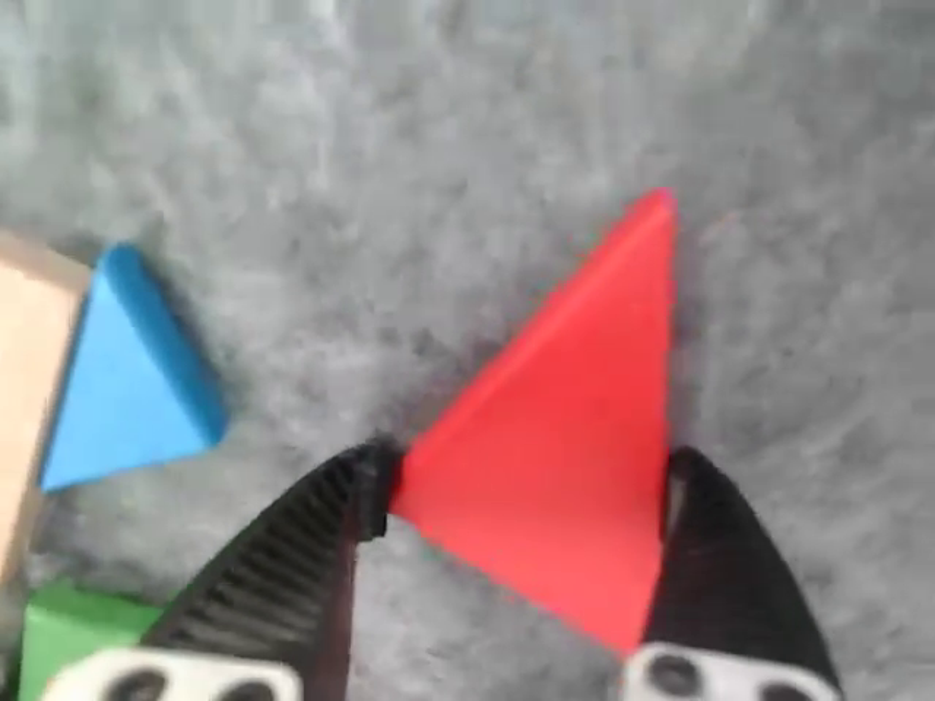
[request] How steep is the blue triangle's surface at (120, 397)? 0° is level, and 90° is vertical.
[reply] 2°
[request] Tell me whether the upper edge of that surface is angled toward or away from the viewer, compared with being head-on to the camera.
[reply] Toward
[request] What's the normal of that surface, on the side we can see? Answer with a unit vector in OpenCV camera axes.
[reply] (-0.06, 0.42, -0.90)
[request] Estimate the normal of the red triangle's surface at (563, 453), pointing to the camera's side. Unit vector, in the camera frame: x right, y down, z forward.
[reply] (-0.07, 0.43, -0.90)
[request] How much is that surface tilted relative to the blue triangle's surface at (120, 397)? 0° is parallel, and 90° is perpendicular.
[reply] 1°
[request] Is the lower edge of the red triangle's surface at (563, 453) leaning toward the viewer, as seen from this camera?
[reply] No
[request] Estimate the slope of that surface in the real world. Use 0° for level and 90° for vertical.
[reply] 3°
